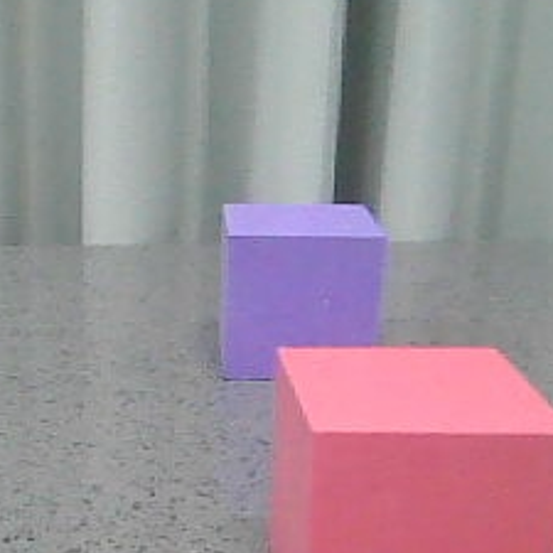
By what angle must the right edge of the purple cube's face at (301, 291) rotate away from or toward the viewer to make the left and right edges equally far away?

Turn it 7° toward the viewer.

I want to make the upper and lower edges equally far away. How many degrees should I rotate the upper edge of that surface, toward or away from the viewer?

Turn it 17° away from the viewer.

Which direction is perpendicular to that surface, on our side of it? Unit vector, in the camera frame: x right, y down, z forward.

x=0.09, y=0.28, z=-0.96

